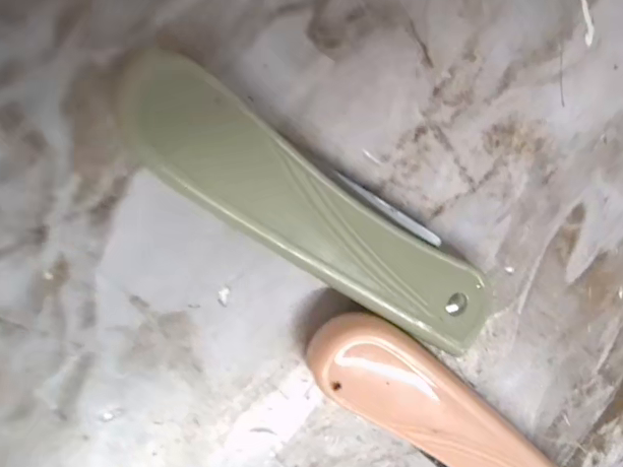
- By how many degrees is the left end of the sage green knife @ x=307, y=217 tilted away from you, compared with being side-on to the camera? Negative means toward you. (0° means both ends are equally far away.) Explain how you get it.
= Ends: left x=118, y=87; right x=478, y=335
Axis, right to left (right, down, forward): x=-0.78, y=-0.49, z=-0.39
Result: -24
